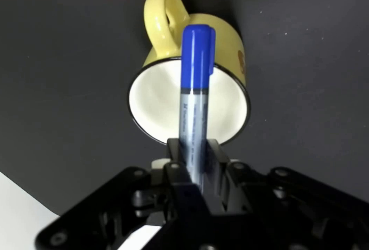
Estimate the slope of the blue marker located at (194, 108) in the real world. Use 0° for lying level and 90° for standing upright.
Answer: 34°
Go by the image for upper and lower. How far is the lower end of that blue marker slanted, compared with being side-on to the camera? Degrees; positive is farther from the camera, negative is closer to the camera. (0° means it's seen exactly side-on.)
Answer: 9
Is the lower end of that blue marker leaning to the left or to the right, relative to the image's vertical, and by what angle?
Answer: 2° to the left
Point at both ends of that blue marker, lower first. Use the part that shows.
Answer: (191, 187) and (198, 24)
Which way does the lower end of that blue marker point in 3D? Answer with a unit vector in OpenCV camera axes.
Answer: (-0.03, 0.98, 0.21)
